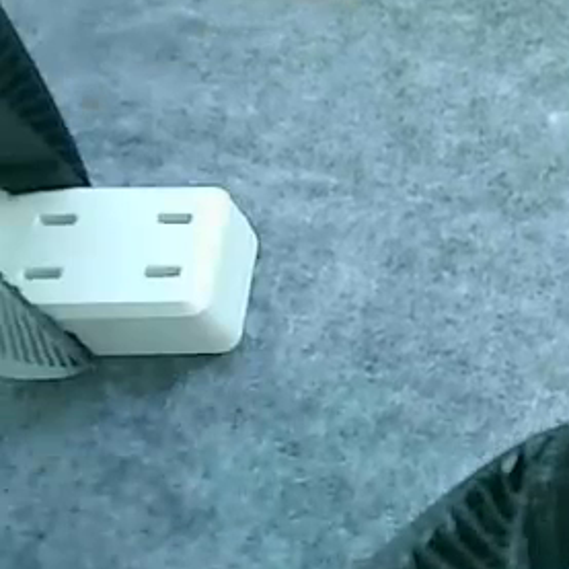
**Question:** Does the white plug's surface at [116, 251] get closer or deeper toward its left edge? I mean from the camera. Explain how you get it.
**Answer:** Normal (right, down, forward): (-0.24, -0.47, -0.85)
Result: deeper

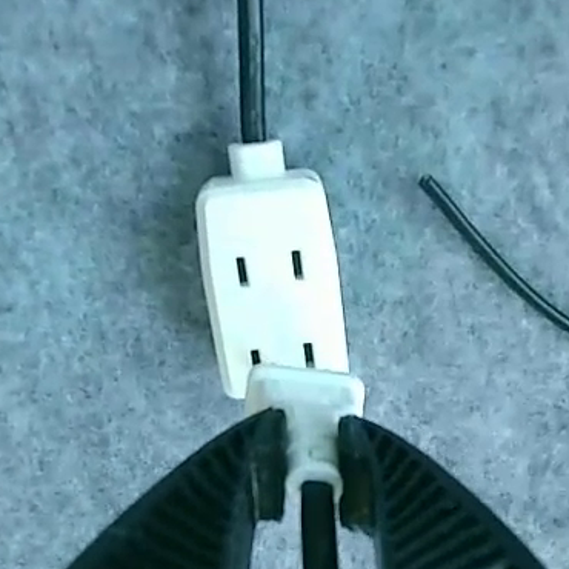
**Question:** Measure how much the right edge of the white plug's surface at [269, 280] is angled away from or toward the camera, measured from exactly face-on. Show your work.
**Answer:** Normal (right, down, forward): (0.02, 0.21, -0.98)
Result: 0°

